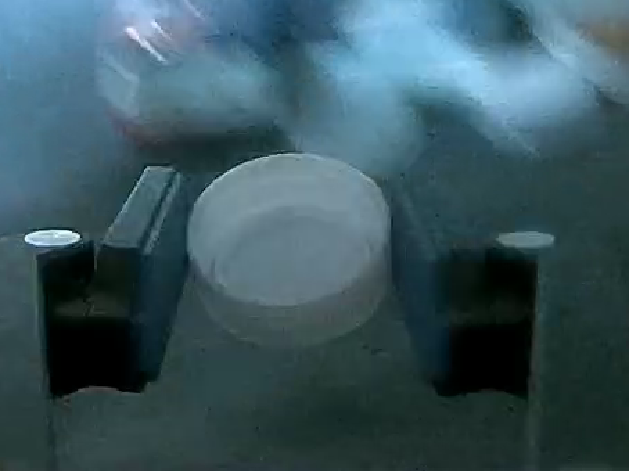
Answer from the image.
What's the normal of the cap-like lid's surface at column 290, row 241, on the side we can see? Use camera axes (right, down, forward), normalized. [-0.11, -0.44, -0.89]
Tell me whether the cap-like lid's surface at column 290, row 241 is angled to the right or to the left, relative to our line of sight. left
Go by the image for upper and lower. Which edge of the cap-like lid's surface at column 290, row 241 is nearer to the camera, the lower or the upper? lower
